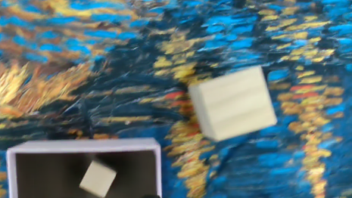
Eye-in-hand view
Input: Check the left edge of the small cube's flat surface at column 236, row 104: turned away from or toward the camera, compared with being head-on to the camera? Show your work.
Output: Normal (right, down, forward): x=0.15, y=0.00, z=-0.99
Result: toward the camera
